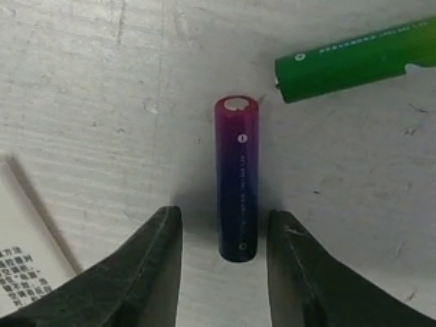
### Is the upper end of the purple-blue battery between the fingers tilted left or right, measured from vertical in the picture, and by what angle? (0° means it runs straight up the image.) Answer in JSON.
{"direction": "left", "degrees": 1}

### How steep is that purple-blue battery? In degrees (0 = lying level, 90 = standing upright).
0 deg

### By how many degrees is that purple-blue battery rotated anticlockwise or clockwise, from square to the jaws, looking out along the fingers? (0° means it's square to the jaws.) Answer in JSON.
{"direction": "anticlockwise", "degrees": 1}

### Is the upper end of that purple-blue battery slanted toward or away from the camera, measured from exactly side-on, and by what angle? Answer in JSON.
{"direction": "toward", "degrees": 33}

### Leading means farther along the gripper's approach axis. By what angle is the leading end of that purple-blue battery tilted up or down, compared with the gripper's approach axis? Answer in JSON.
{"direction": "up", "degrees": 70}

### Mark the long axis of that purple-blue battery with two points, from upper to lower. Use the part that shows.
235,95 and 237,261

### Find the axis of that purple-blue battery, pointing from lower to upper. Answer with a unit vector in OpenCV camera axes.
[-0.03, -0.86, -0.52]

